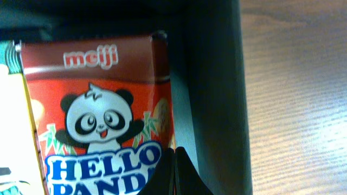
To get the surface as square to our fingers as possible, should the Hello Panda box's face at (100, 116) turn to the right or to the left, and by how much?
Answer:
turn it 7° left
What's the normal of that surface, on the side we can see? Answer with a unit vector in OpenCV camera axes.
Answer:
(0.12, 0.03, -0.99)
